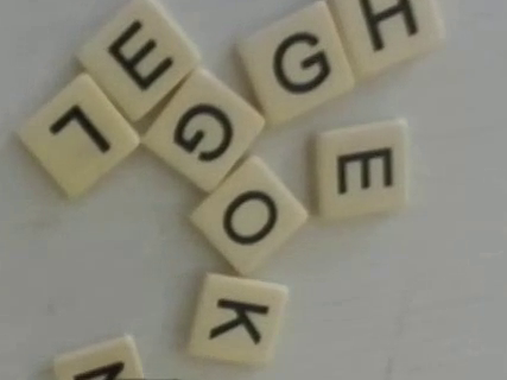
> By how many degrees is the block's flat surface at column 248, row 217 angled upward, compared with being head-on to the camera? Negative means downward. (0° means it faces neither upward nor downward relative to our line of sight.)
-12
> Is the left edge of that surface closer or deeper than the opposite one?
Closer
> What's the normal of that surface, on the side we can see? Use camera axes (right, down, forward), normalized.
(0.30, 0.16, -0.94)
